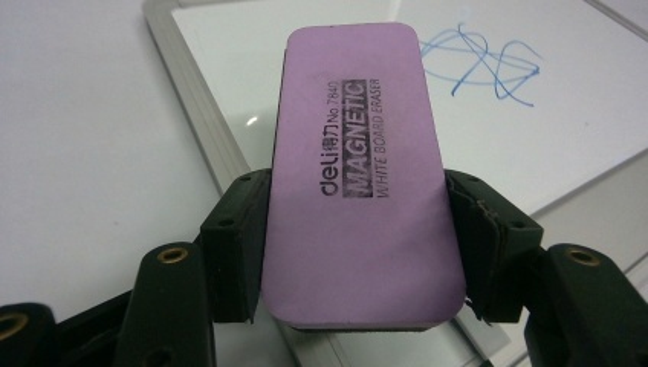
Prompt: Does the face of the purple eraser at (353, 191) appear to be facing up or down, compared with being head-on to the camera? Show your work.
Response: Normal (right, down, forward): x=-0.01, y=-0.44, z=-0.90
Result: Up

